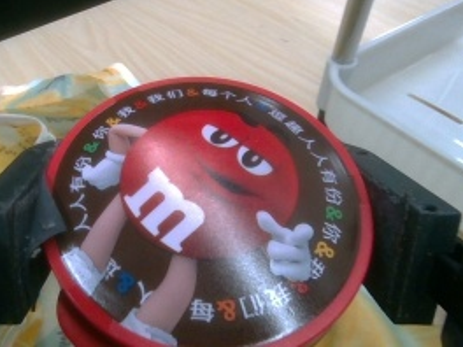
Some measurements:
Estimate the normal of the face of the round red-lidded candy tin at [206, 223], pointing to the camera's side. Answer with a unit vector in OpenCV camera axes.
x=0.17, y=-0.53, z=-0.83
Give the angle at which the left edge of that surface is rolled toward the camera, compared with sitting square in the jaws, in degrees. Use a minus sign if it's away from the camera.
0
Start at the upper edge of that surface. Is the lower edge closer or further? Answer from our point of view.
Closer
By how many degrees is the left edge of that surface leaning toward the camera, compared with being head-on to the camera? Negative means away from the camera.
7
